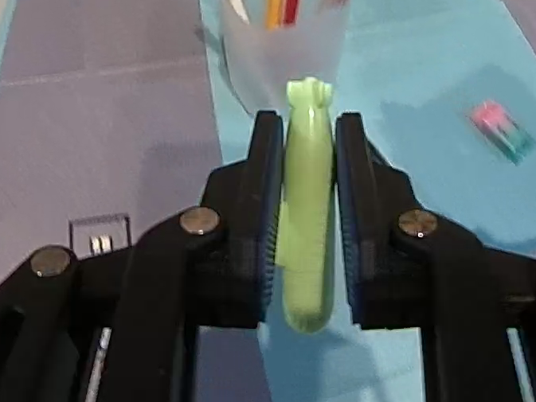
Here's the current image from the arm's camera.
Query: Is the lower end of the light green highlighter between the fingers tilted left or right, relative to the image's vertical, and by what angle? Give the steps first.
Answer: Ends: lower (309, 333); upper (307, 78)
Result: Right by 1 degree
